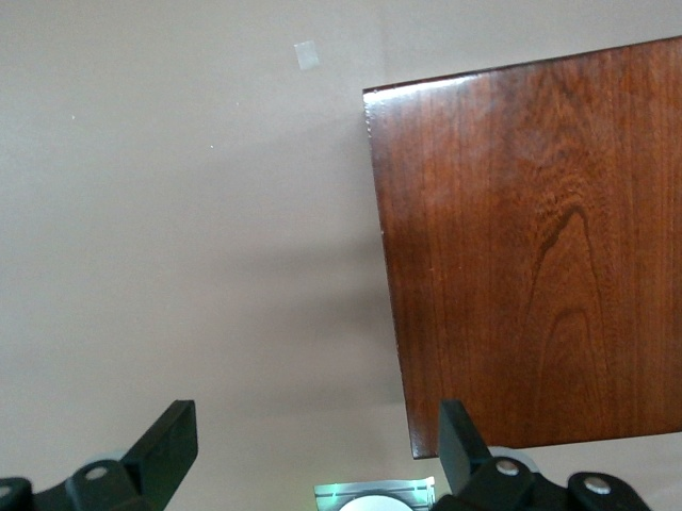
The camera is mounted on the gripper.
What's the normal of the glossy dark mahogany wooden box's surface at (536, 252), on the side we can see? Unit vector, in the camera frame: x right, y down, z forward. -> (-0.04, 0.26, -0.97)
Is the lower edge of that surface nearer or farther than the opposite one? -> Farther.
